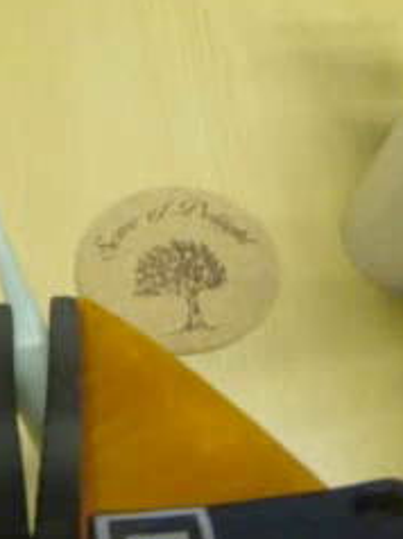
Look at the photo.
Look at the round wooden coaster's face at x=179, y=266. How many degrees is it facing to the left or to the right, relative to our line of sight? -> to the right by 10°
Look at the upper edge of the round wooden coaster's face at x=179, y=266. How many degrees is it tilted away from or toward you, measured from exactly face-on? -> away from me by 21°
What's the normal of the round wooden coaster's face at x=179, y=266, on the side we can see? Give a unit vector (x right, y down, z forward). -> x=0.19, y=-0.35, z=-0.92
